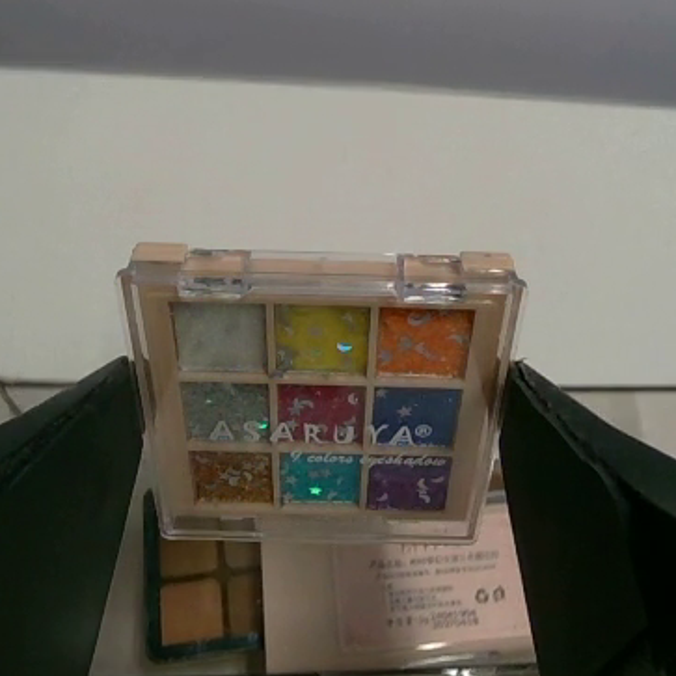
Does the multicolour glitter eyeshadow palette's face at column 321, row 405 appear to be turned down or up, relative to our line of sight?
Down
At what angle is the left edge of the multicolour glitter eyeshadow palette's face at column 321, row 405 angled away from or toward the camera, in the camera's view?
4 degrees away
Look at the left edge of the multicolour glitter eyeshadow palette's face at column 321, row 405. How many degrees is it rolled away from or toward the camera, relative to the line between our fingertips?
1 degree away
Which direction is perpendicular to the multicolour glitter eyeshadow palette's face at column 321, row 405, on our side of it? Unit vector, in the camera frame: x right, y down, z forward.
[-0.03, 0.54, -0.84]
